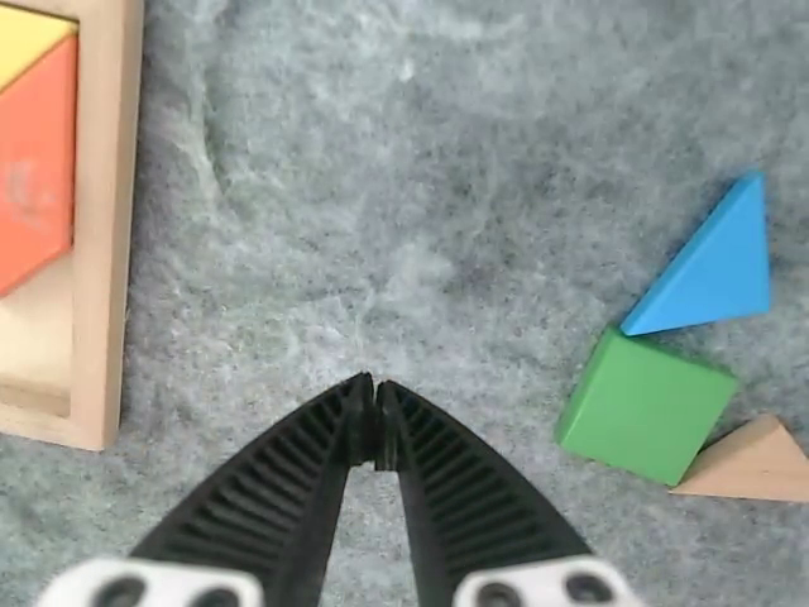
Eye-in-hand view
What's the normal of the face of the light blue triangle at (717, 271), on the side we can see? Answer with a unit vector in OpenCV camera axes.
[-0.11, 0.32, -0.94]

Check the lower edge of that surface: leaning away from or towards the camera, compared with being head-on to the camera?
away from the camera

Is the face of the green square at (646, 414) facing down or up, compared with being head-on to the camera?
down

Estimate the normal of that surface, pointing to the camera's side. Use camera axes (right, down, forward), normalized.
[-0.07, 0.33, -0.94]

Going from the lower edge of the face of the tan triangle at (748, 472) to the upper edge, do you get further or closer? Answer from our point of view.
closer

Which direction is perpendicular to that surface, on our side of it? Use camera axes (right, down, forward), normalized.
[-0.04, 0.37, -0.93]

